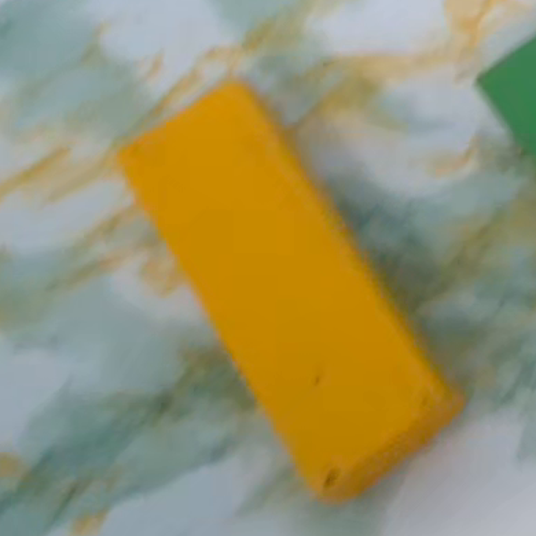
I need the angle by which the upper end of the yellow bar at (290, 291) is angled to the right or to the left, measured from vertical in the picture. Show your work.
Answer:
Ends: upper (180, 102); lower (394, 469)
Result: left by 30 deg
